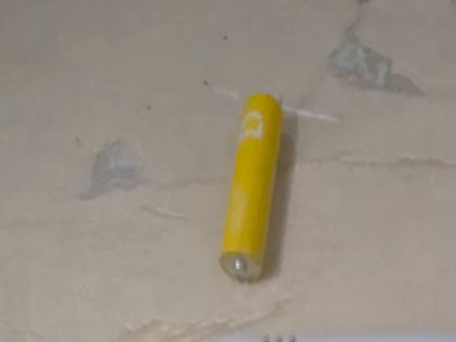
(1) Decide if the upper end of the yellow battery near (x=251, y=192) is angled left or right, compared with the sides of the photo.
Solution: right
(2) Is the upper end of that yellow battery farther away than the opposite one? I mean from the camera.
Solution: yes
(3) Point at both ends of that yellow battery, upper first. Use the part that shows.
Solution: (x=265, y=94) and (x=239, y=280)
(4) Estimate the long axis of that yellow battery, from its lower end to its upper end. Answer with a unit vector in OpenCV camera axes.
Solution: (0.17, -0.75, 0.64)
